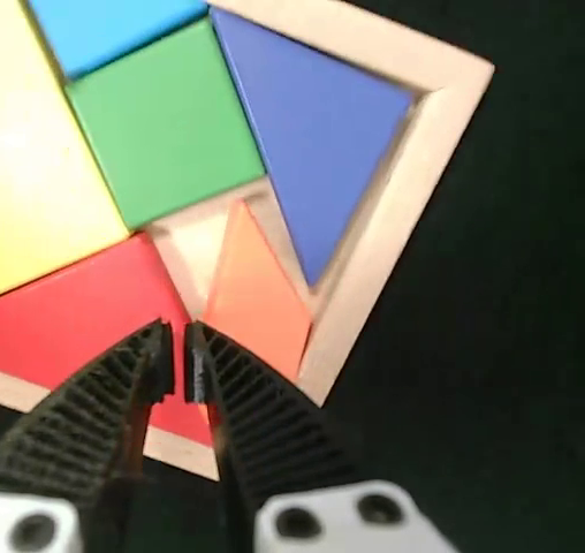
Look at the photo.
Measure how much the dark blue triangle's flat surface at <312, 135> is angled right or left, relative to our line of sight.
6 deg right
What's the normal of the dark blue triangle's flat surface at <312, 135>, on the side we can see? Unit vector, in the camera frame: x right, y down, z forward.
(0.07, 0.32, -0.94)
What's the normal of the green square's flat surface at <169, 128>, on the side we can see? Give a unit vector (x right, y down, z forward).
(0.09, 0.31, -0.95)
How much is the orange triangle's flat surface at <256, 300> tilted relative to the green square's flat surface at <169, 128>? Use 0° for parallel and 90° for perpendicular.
1 deg
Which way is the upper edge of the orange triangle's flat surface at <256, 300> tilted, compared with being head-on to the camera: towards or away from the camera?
Towards
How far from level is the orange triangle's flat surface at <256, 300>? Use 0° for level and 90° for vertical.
2 deg
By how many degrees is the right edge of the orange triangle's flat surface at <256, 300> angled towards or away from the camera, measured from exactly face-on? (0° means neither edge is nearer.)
1 deg away
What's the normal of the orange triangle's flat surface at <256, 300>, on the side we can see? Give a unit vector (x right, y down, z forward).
(0.07, 0.31, -0.95)
